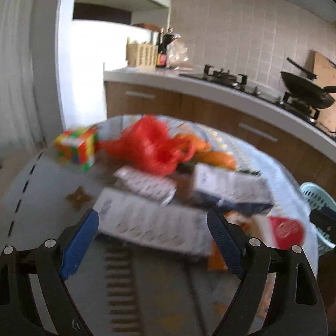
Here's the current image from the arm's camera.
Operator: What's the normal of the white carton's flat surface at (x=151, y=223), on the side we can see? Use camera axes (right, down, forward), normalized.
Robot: x=0.13, y=-0.70, z=-0.70
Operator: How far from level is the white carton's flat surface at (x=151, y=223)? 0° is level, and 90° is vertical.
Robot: 4 deg
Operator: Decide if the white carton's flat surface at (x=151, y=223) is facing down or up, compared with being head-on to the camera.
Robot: up
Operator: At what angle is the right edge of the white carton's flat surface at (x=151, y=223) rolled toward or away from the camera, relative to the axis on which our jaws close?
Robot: away by 3 deg
